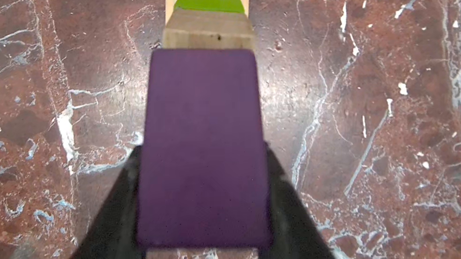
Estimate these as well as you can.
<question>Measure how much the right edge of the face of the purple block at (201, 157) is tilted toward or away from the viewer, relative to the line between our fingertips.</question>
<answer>0 deg</answer>
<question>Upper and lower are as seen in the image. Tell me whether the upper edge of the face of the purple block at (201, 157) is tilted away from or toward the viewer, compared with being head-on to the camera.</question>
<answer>away</answer>
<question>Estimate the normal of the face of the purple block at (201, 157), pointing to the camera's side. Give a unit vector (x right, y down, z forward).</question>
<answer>(0.09, -0.25, -0.96)</answer>
